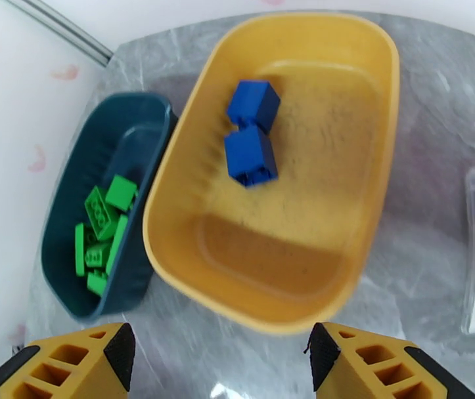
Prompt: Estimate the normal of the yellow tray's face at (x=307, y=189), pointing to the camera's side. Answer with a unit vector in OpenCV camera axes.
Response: x=-0.43, y=-0.24, z=-0.87

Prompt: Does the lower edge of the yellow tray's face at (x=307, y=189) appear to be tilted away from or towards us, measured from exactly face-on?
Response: towards

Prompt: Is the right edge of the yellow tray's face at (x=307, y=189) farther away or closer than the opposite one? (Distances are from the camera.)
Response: closer

